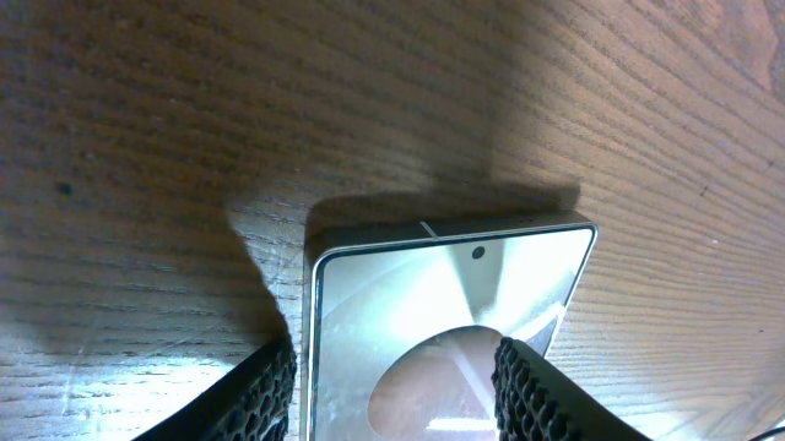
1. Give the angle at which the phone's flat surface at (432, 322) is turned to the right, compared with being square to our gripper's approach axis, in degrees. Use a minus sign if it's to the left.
22
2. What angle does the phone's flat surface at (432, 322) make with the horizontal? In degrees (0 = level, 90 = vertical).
3 degrees
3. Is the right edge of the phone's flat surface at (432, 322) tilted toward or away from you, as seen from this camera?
Away
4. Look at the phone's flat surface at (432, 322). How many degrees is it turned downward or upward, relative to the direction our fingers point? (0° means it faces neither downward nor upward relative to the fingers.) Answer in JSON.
{"direction": "down", "degrees": 5}
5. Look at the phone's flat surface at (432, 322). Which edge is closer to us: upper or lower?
The upper edge
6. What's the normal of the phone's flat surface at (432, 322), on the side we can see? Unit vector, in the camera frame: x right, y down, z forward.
[0.36, 0.48, -0.80]
